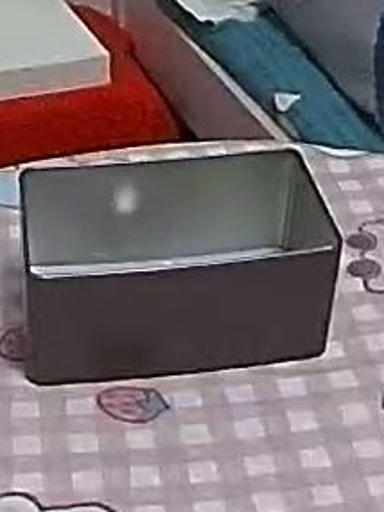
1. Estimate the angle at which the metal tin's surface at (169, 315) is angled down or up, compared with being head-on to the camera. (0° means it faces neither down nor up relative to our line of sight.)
39 degrees down
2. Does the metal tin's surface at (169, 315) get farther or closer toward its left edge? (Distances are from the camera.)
closer
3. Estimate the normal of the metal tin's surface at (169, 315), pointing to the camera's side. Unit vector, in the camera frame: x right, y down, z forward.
x=0.18, y=0.58, z=-0.79
